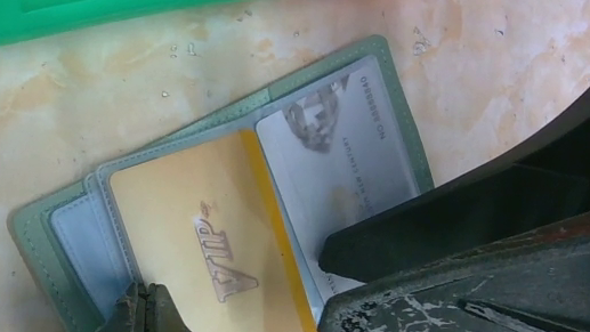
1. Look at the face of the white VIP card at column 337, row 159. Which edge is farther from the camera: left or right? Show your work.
Normal (right, down, forward): x=0.61, y=-0.17, z=-0.78
Result: right
